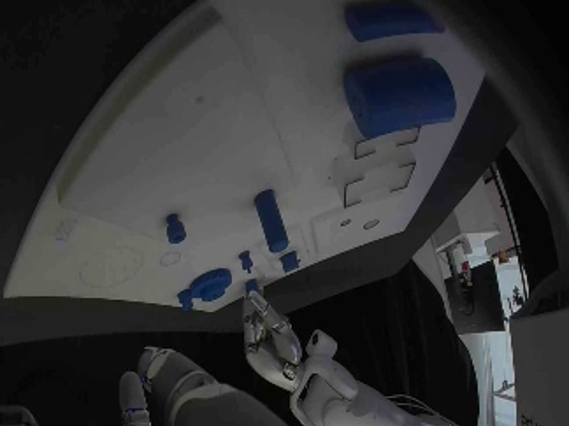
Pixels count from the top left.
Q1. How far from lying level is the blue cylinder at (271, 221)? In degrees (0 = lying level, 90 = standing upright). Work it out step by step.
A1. Ends: lower (280, 251); upper (261, 192)
Axis, upper to lower (right, down, forward): (0.33, 0.85, -0.40)
Up: (0.34, 0.84, -0.41)
Result: 89 deg

